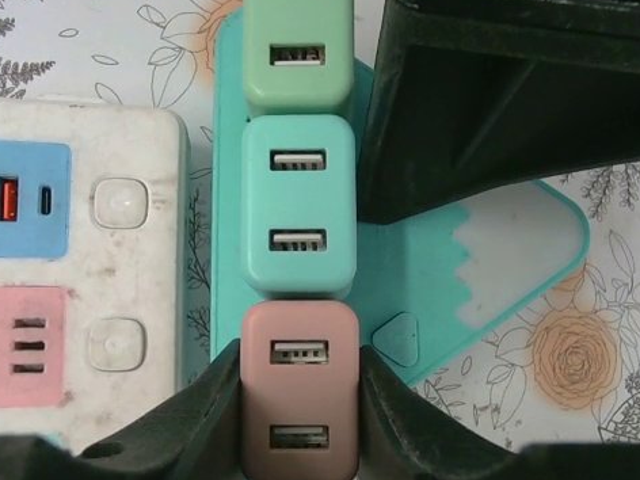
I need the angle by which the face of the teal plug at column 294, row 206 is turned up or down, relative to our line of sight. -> 14 deg up
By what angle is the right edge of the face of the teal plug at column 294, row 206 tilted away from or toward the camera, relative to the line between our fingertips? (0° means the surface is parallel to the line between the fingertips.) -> 0 deg
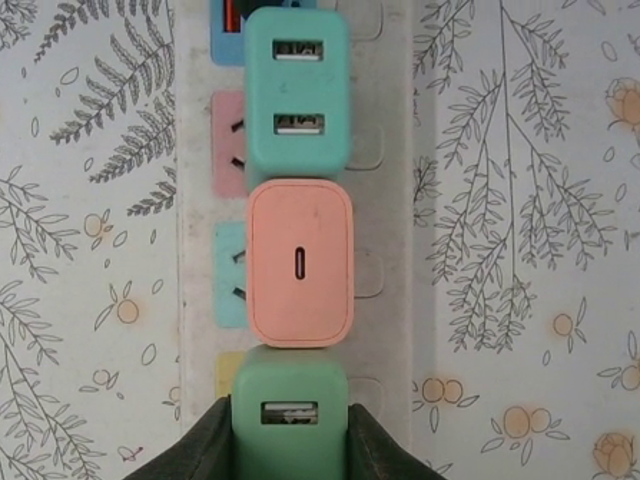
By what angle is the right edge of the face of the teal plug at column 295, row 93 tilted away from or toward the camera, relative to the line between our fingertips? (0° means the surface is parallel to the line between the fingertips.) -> 3 deg away from the camera
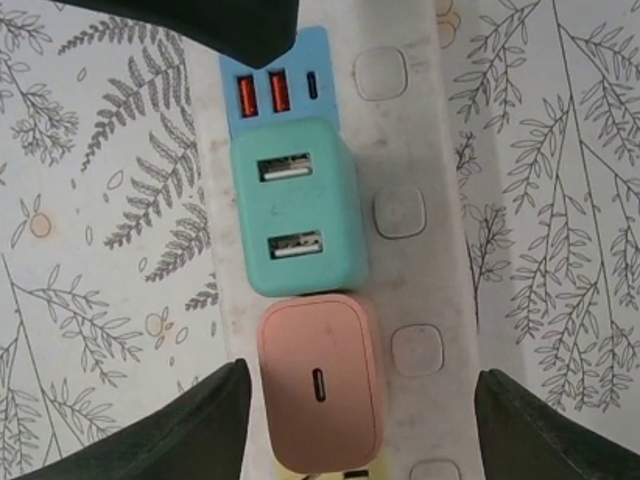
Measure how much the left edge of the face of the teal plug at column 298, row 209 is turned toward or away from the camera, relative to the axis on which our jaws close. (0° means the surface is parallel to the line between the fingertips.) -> 3 deg away from the camera
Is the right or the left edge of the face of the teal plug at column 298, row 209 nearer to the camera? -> the right edge
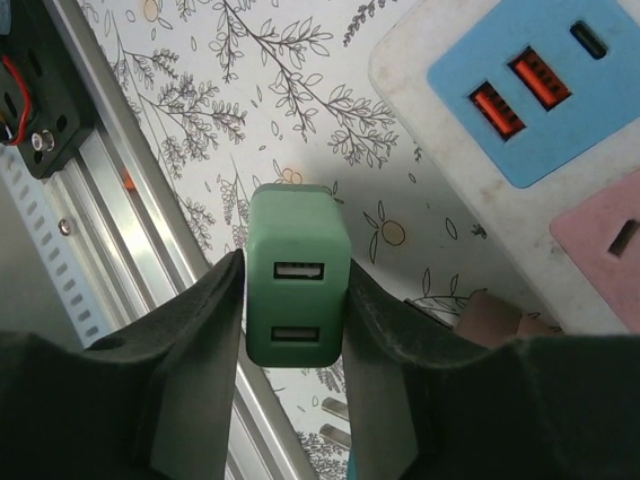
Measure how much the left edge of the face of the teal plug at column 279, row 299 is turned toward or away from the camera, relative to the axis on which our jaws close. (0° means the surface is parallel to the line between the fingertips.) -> 3 deg toward the camera
